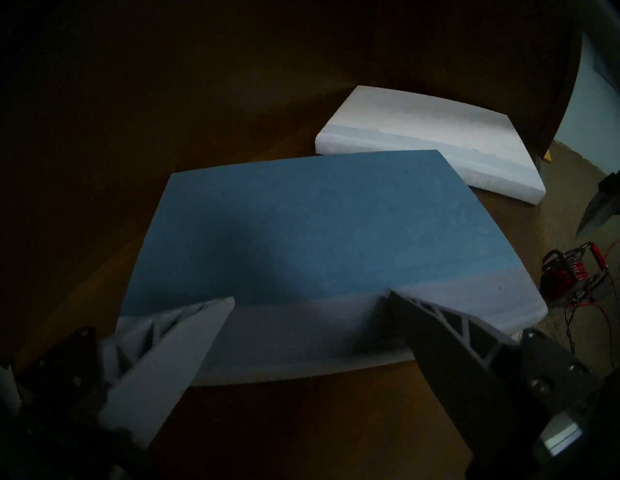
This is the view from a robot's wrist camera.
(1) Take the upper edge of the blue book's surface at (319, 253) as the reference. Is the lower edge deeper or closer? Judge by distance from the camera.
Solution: closer
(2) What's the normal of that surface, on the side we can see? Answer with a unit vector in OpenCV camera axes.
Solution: (-0.05, -0.60, -0.80)
